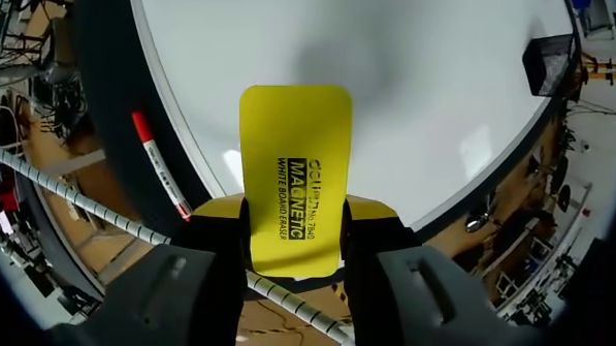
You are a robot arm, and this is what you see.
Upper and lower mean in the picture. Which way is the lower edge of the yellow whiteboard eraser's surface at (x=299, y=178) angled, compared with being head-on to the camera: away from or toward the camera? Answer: Away.
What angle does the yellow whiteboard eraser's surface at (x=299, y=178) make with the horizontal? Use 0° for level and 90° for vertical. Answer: 4°.
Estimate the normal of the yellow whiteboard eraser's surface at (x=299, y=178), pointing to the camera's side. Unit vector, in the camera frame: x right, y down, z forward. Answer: x=0.02, y=0.33, z=-0.94
